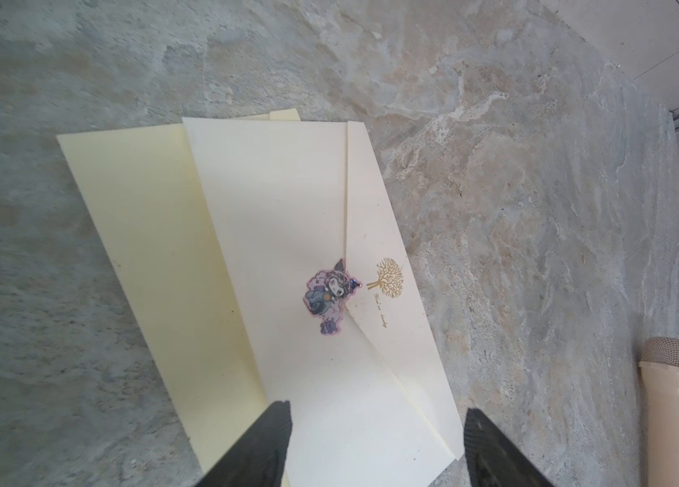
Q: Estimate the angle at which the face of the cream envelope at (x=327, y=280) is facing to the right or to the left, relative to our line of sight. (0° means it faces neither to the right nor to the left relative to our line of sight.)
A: 17 degrees right
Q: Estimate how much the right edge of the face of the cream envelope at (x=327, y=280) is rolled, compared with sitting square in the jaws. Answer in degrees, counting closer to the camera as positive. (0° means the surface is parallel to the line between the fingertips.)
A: -26
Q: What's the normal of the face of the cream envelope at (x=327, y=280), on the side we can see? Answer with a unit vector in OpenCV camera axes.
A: (0.32, -0.24, -0.92)
